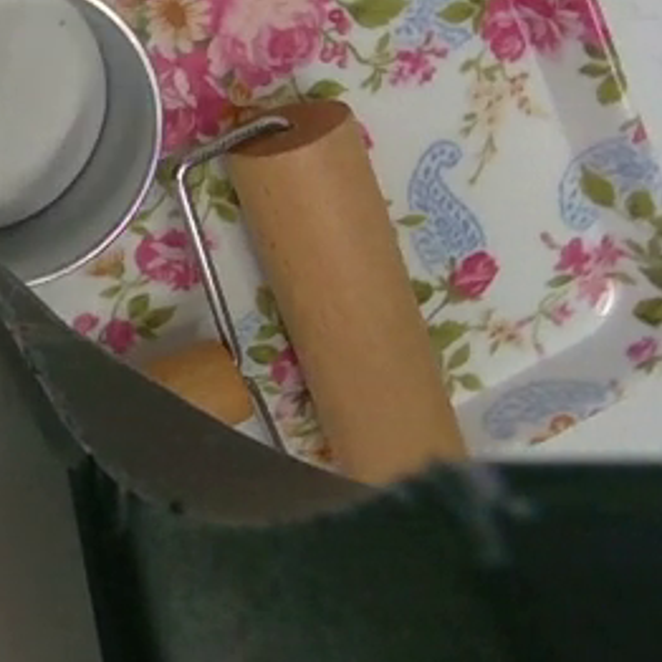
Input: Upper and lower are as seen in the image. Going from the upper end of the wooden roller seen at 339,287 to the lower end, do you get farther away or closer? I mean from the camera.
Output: farther away
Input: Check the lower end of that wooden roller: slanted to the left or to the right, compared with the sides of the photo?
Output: right
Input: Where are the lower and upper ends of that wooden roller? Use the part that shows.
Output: 404,478 and 278,111
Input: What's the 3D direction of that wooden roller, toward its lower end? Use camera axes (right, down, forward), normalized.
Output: x=0.24, y=0.81, z=0.53
